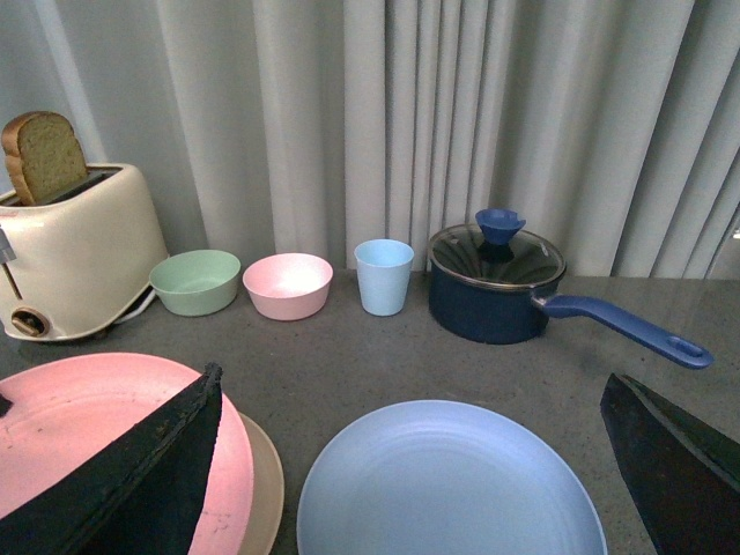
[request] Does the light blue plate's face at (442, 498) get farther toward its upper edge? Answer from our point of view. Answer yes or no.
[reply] yes
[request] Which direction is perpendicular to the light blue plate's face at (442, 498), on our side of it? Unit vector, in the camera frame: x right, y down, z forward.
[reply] [0.02, -0.86, -0.52]
